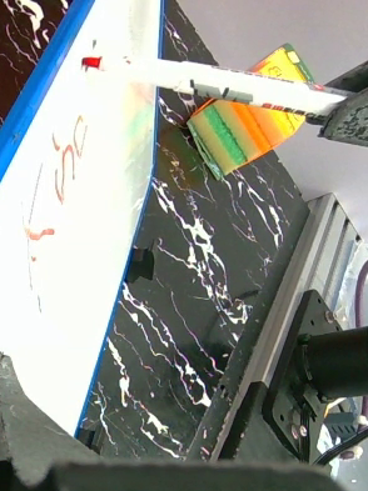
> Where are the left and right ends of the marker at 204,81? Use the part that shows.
82,60 and 346,104
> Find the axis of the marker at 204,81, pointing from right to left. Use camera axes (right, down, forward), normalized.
(-0.90, -0.18, -0.39)
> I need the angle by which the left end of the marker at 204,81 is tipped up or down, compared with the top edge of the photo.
up by 10 degrees
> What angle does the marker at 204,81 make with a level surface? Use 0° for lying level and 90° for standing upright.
28 degrees
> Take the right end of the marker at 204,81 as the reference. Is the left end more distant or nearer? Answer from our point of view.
nearer
